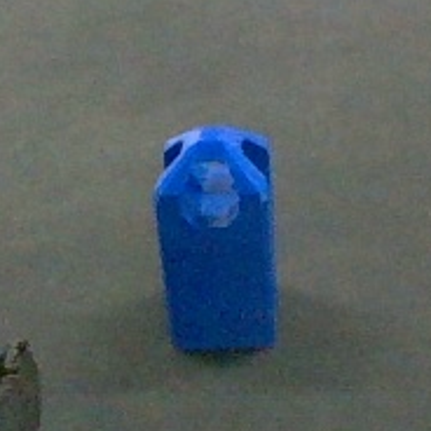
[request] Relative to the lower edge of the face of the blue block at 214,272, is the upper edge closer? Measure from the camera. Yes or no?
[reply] Yes
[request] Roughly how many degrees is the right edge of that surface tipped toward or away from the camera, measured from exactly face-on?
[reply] Toward the camera by 2 degrees
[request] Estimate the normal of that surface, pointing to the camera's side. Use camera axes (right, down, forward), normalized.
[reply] (-0.03, 0.55, -0.84)
